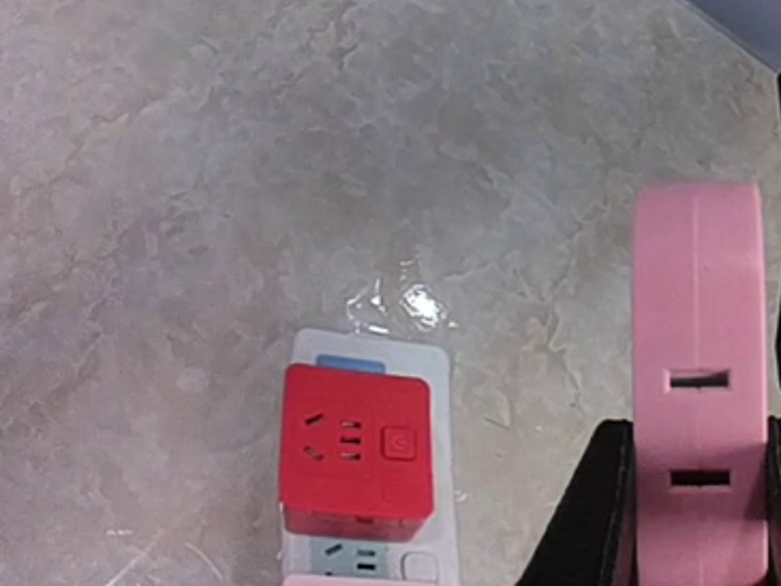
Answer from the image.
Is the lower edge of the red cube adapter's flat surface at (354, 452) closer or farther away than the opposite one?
closer
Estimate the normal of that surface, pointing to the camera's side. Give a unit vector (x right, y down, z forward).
[0.12, -0.48, -0.87]
